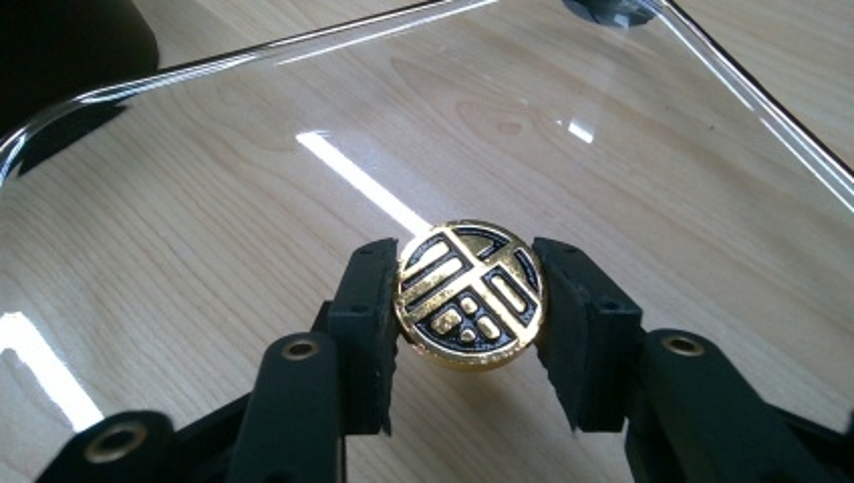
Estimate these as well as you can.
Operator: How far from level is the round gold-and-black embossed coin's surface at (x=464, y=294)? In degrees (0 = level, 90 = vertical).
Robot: 4 degrees
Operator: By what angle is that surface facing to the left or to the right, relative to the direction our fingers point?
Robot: To the left by 9 degrees
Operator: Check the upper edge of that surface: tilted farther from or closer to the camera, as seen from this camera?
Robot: Farther from the camera
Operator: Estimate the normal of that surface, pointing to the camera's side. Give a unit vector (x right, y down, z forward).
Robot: (-0.10, -0.44, -0.89)
